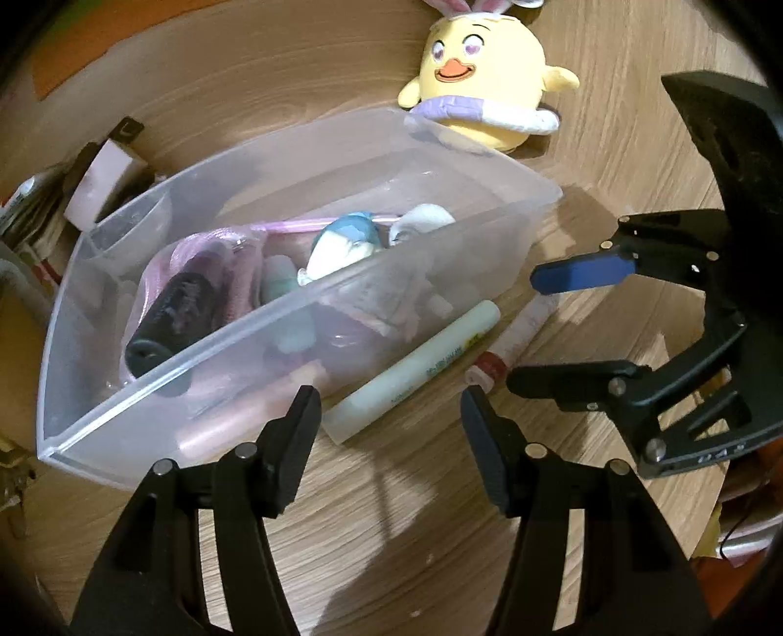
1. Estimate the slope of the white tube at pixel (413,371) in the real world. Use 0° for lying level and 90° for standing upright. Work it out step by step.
Ends: right (497,307); left (325,431)
Axis, left to right (right, down, forward): [0.79, -0.50, 0.34]
Up: [-0.01, -0.58, -0.82]
Result: 0°.
